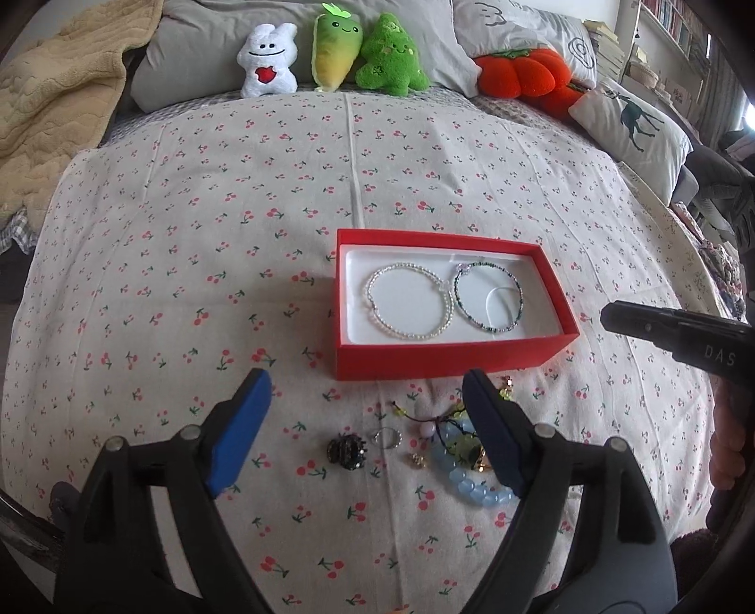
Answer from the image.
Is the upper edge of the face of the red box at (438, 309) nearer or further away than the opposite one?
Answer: Further away
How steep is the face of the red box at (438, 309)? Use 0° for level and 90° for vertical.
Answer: 1°
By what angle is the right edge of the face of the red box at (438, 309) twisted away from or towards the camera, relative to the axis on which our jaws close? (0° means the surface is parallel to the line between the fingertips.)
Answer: 6° away
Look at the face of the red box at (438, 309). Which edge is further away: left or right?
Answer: Right
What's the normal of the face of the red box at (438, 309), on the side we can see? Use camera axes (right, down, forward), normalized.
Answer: [0.15, -0.50, -0.86]
